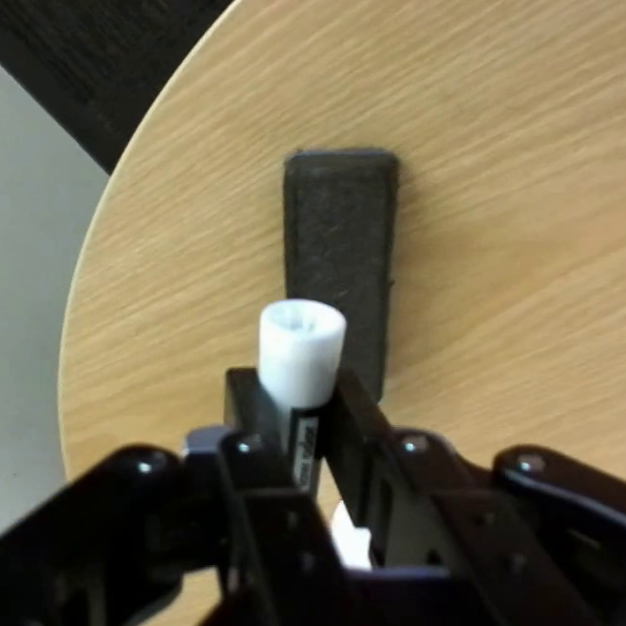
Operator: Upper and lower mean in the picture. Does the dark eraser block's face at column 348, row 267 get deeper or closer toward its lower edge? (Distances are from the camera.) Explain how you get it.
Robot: Normal (right, down, forward): [-0.06, 0.40, -0.91]
Result: deeper
